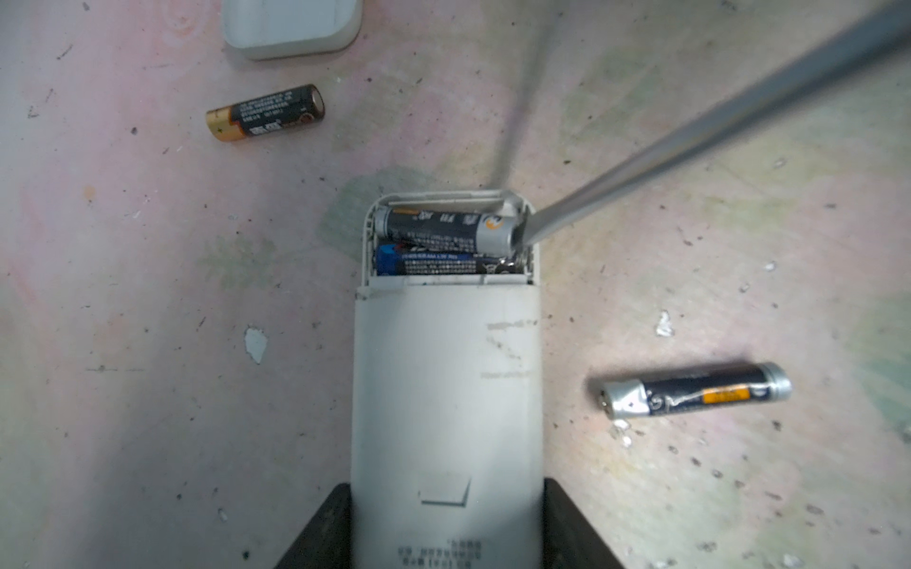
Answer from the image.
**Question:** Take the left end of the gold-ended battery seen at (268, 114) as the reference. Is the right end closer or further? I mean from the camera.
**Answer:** closer

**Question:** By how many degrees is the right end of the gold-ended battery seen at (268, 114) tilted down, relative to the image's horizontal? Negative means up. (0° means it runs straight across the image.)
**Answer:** -15

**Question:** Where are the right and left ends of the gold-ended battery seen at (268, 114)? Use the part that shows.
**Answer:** (322, 99) and (209, 130)

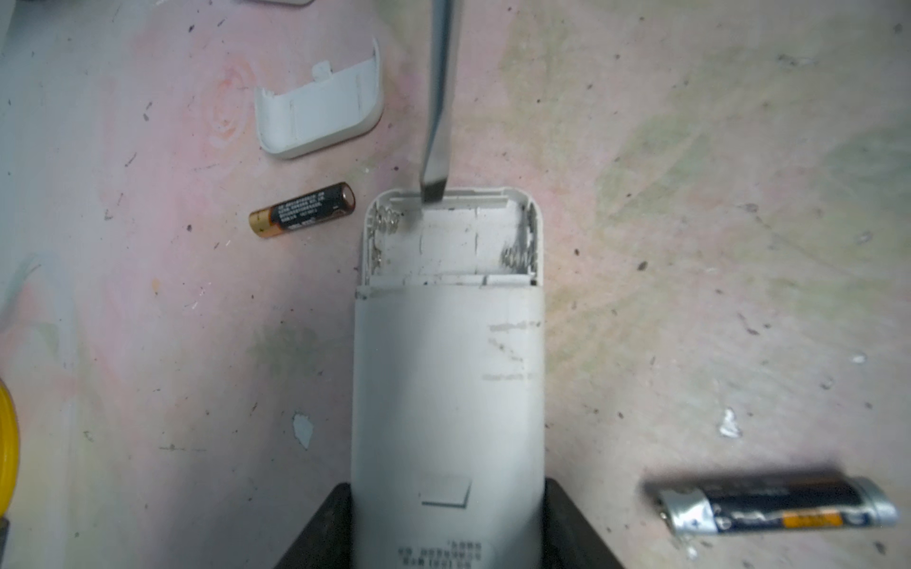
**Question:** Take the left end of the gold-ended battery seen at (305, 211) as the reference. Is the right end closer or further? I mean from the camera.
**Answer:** closer

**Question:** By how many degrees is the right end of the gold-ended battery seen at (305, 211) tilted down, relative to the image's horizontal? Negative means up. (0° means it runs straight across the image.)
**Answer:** -17

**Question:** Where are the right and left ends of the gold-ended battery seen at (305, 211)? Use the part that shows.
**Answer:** (354, 195) and (251, 228)

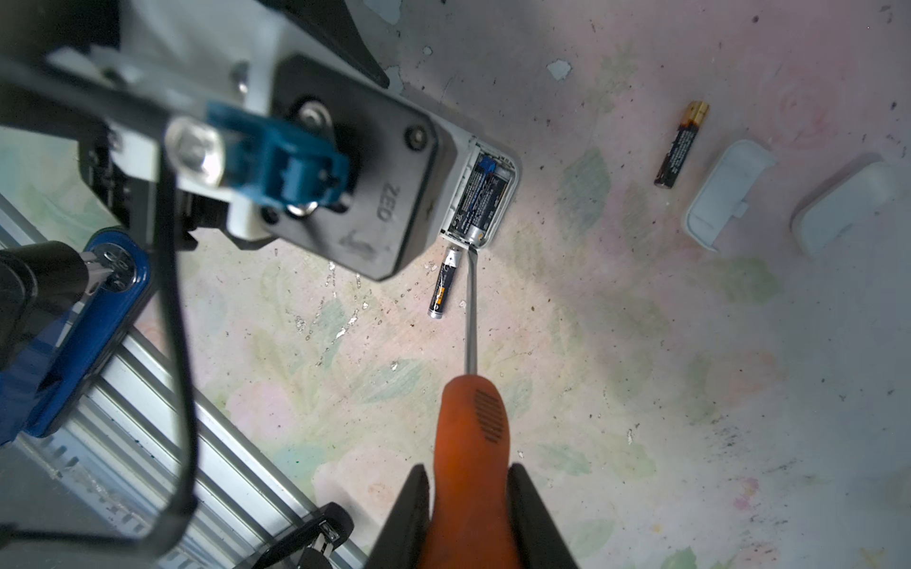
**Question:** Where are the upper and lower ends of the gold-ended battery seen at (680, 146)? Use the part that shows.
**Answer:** (701, 101) and (661, 187)

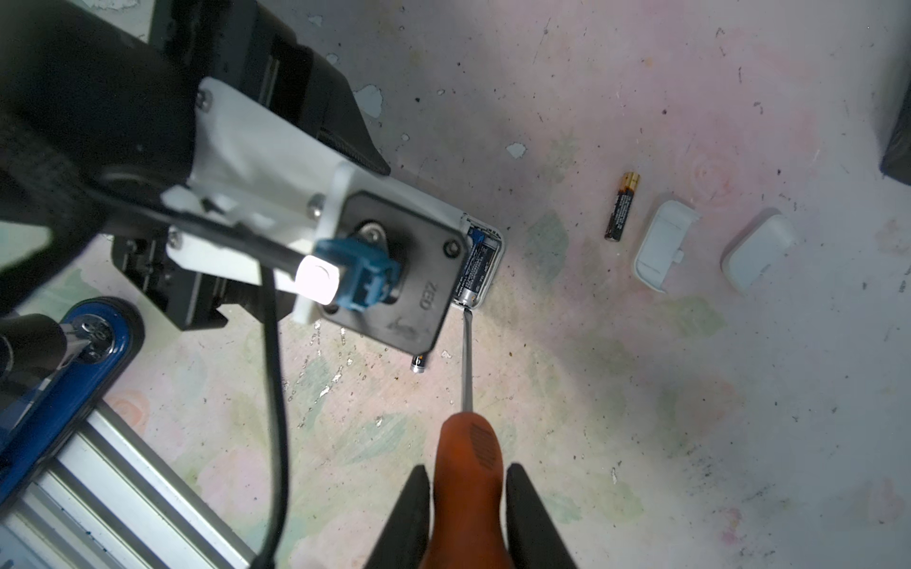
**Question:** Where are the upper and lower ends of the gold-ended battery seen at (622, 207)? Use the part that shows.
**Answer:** (633, 172) and (611, 240)

